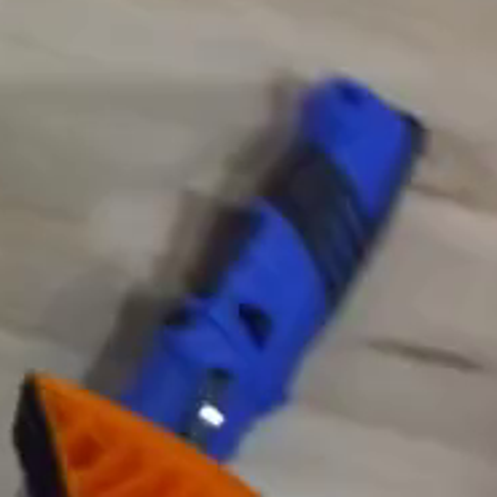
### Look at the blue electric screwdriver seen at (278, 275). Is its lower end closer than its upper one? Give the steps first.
Ends: lower (182, 440); upper (384, 92)
Axis, upper to lower (right, down, forward): (-0.44, 0.88, -0.19)
Result: yes

